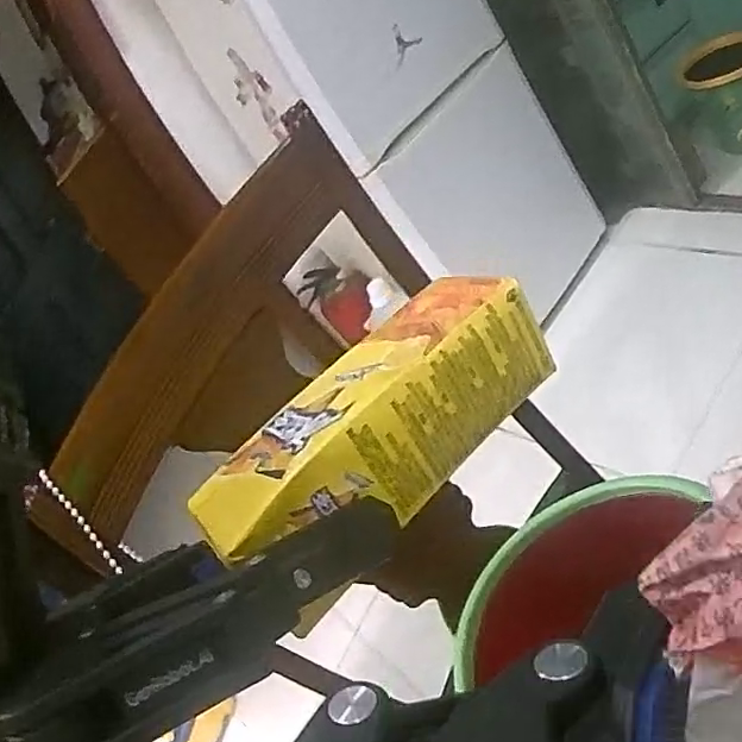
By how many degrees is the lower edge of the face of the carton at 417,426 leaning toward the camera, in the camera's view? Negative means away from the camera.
-7
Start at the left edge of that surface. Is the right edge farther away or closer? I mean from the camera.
Farther away
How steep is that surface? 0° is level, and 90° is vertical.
81 degrees
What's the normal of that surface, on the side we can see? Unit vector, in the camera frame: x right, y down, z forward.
x=0.37, y=0.05, z=-0.93
